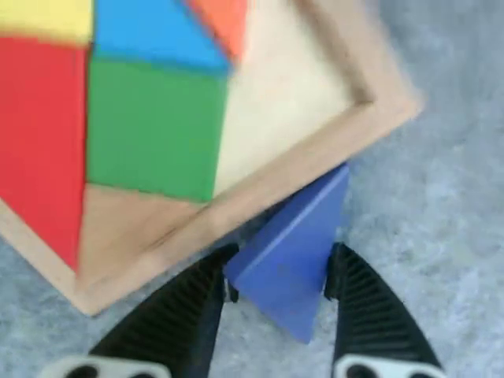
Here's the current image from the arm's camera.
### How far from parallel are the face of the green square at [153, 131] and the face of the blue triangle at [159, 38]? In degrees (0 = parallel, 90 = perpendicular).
2°.

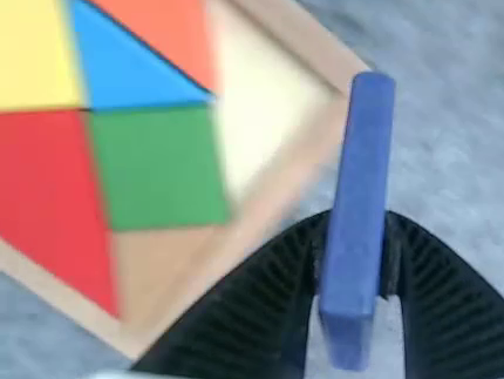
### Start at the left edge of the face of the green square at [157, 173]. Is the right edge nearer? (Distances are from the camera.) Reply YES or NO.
YES

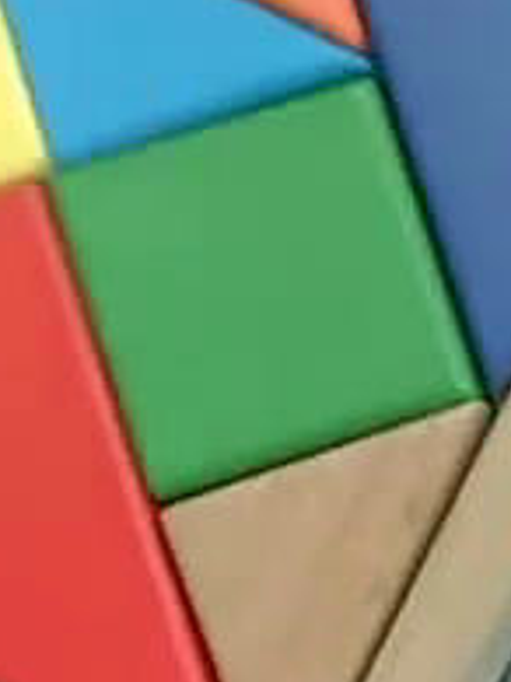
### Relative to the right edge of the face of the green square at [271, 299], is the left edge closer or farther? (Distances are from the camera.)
Farther.

